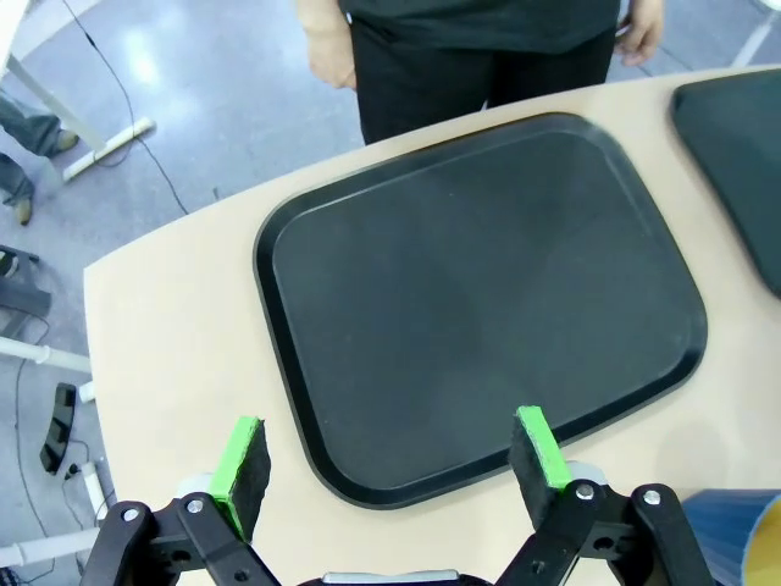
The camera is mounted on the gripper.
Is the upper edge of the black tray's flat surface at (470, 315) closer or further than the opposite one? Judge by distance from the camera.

Further

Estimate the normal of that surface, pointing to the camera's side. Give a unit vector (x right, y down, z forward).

x=-0.08, y=-0.28, z=-0.96

